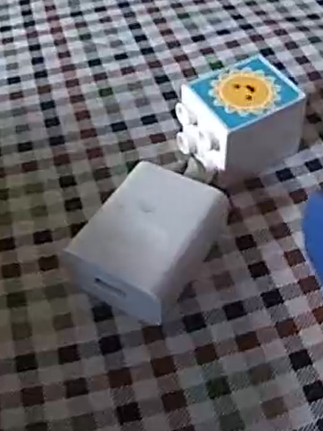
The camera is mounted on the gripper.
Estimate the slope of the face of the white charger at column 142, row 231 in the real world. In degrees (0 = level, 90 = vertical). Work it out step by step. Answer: Normal (right, down, forward): [-0.04, -0.61, -0.79]
Up: [-0.02, -0.59, -0.81]
Result: 2°.
